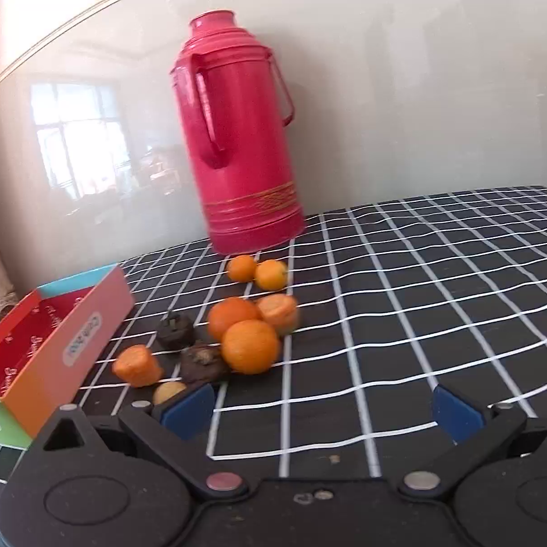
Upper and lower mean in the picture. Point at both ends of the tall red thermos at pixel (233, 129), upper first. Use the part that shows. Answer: (215, 10) and (258, 251)
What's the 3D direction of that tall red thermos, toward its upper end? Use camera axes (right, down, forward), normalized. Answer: [-0.20, -0.89, -0.42]
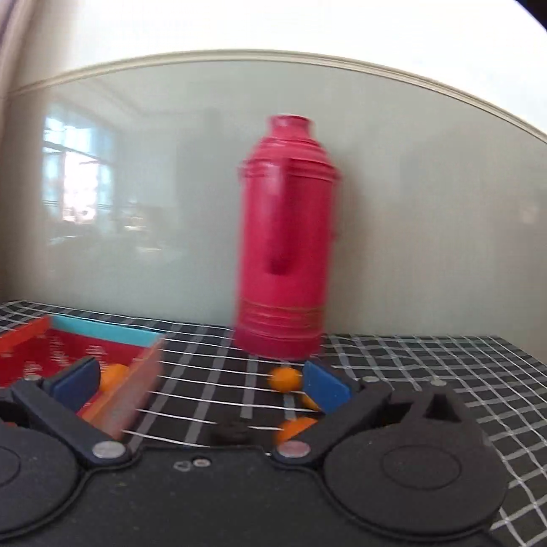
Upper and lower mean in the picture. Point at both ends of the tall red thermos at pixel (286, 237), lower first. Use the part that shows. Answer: (275, 359) and (288, 114)
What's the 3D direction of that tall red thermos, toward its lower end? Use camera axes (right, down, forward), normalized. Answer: [-0.07, 0.98, 0.18]
